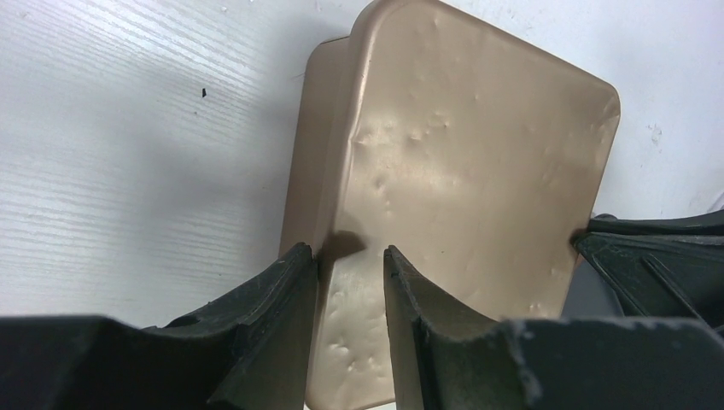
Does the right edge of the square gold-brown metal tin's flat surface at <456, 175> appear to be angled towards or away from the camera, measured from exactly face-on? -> away from the camera
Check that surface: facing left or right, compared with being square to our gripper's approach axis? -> right
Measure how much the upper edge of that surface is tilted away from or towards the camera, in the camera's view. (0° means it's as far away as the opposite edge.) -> towards the camera by 13 degrees
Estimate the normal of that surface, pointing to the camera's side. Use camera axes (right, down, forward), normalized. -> (0.48, 0.23, -0.85)
